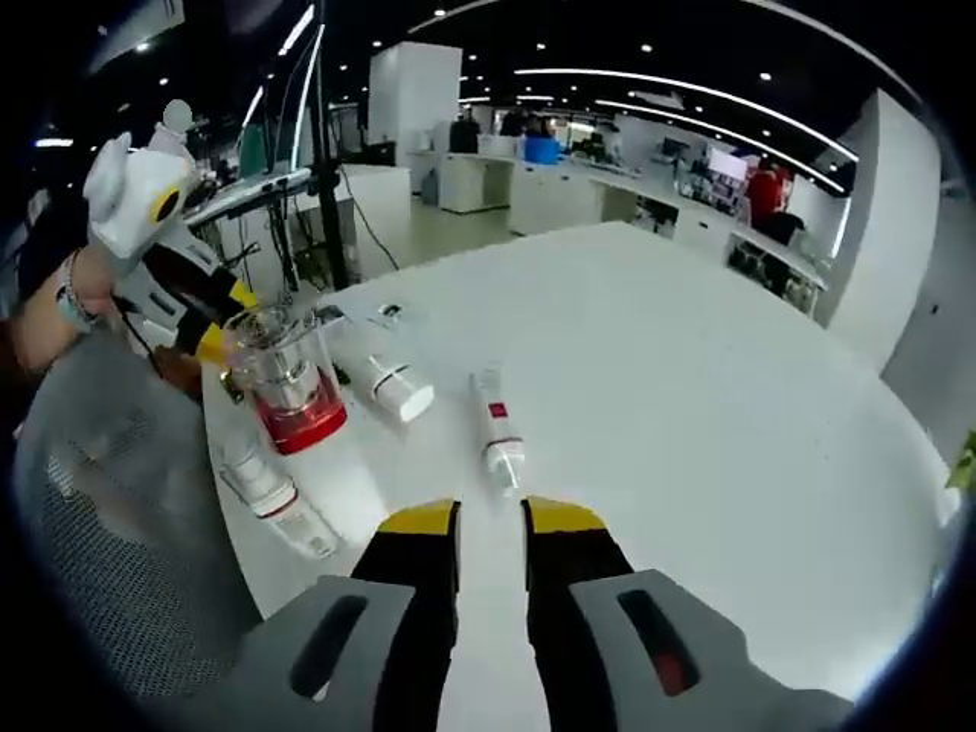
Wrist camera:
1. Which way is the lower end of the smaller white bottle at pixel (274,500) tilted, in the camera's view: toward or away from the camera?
Away.
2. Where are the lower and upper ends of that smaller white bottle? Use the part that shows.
(330,554) and (225,440)
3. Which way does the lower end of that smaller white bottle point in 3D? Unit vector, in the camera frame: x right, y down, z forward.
x=-0.01, y=0.78, z=0.62
